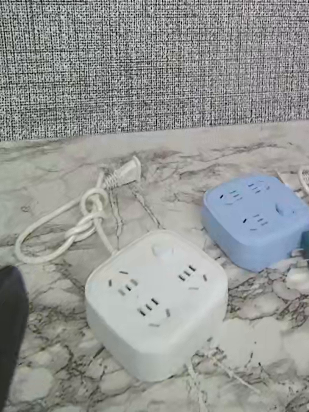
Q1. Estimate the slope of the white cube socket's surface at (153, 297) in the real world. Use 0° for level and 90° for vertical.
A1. 1 deg

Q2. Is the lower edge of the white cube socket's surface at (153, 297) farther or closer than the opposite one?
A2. closer

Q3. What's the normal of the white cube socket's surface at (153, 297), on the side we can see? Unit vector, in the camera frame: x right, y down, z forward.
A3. [-0.02, -0.79, -0.62]

